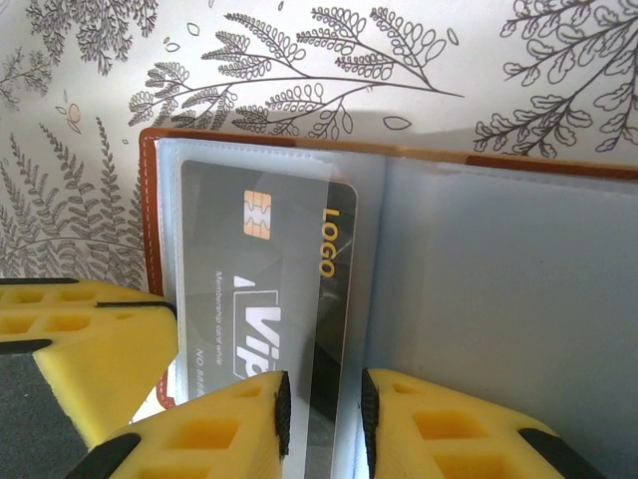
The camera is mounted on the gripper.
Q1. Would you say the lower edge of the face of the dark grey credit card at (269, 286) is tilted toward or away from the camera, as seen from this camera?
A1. Away

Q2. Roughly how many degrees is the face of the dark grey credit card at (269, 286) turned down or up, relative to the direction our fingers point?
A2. Up by 14°

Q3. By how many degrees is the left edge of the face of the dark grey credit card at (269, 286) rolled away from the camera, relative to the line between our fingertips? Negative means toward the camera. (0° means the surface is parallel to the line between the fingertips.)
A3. 33

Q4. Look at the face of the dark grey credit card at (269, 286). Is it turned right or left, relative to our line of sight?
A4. Left

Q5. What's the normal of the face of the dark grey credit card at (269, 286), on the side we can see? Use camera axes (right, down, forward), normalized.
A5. (-0.54, 0.17, -0.82)

